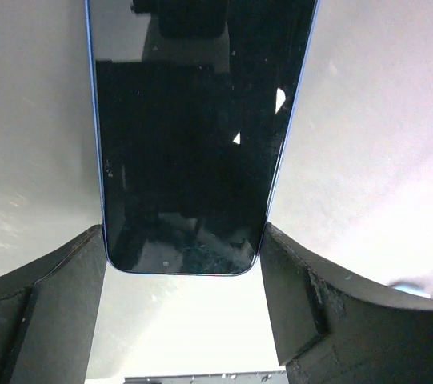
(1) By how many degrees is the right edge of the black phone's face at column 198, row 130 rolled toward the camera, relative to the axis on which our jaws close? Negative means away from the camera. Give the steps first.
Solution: Normal (right, down, forward): x=0.14, y=0.51, z=-0.85
Line between the fingertips: x=1.00, y=0.00, z=0.09
Result: -3
